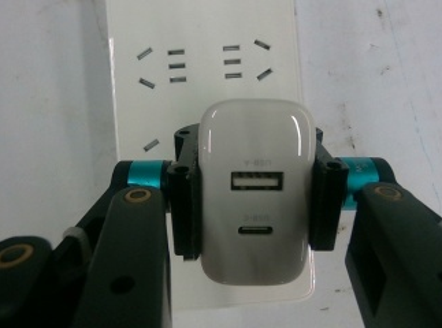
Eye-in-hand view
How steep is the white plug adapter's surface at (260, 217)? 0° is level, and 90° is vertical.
11°

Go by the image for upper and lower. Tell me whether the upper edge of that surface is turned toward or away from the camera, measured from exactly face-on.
toward

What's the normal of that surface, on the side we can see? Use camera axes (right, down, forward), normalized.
(-0.03, 0.17, -0.98)

